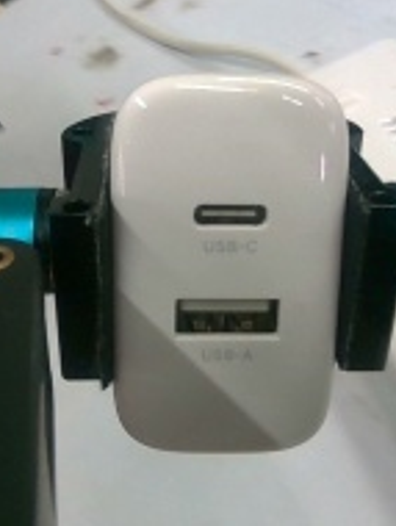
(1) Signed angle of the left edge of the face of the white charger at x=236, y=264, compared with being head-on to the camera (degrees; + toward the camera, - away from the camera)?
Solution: 5
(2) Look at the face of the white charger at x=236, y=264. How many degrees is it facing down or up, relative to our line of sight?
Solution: 16 degrees down.
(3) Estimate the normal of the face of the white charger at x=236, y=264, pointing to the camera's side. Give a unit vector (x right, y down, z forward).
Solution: x=0.03, y=0.27, z=-0.96
